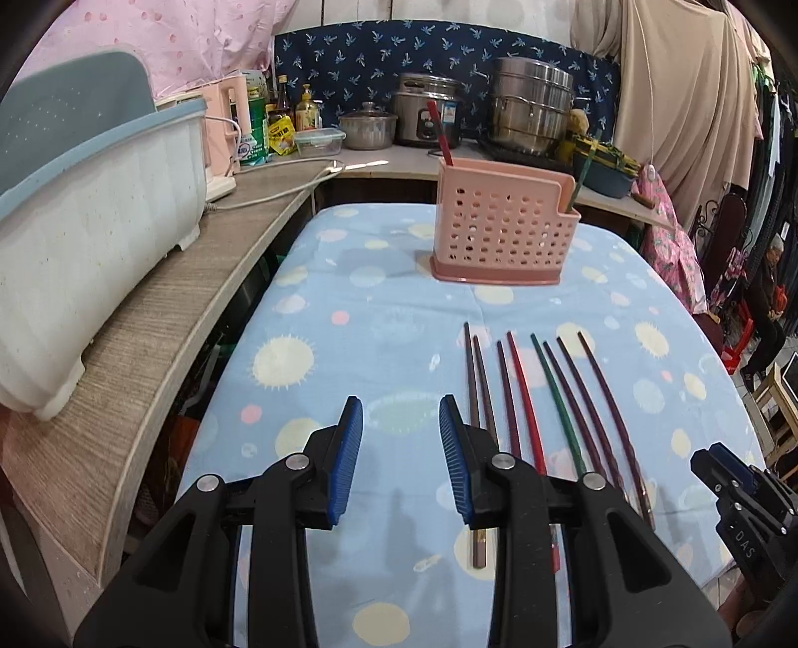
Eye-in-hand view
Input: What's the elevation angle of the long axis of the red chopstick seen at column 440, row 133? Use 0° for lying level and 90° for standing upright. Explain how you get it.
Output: Ends: upper column 430, row 99; lower column 450, row 166
Axis, lower to upper (right, down, forward): (-0.31, -0.51, -0.80)
Up: (0.02, -0.73, -0.69)
Result: 66°
